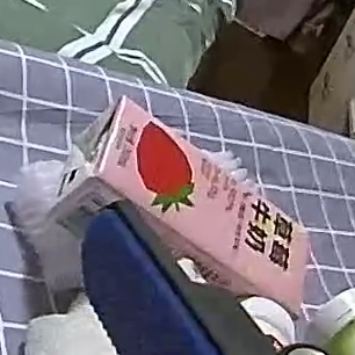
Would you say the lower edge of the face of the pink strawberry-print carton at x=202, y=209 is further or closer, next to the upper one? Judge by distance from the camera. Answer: closer
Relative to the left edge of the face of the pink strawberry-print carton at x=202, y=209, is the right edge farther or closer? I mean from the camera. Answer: farther
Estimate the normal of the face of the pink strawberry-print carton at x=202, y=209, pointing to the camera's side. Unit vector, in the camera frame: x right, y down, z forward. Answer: [0.63, -0.45, -0.64]
